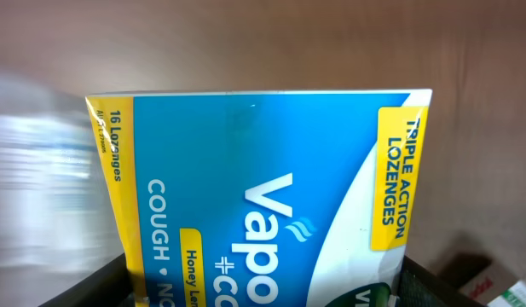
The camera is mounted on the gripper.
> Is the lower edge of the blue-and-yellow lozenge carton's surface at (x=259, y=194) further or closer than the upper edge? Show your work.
Normal (right, down, forward): x=-0.09, y=0.16, z=-0.98
Result: further
